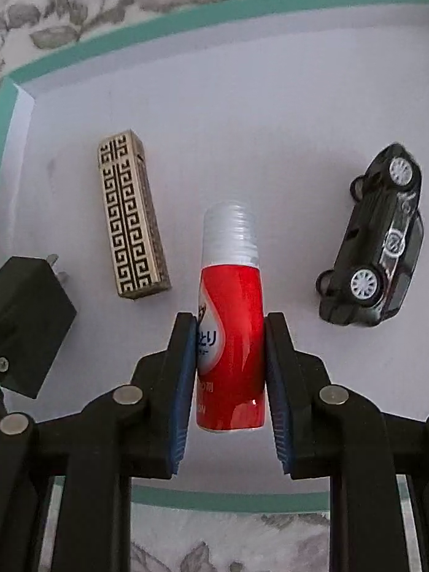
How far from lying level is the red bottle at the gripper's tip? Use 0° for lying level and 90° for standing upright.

8°

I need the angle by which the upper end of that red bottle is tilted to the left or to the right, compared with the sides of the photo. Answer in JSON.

{"direction": "left", "degrees": 2}

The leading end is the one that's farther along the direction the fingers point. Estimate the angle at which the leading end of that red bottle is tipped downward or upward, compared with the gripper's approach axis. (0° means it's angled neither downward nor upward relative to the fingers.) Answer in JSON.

{"direction": "up", "degrees": 51}

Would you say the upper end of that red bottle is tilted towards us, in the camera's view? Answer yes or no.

no

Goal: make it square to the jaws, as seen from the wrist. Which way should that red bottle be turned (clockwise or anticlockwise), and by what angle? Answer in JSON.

{"turn": "clockwise", "degrees": 2}

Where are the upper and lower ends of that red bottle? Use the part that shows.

(227, 202) and (233, 431)

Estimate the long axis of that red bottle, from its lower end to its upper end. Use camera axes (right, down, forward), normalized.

x=-0.02, y=-0.97, z=0.25

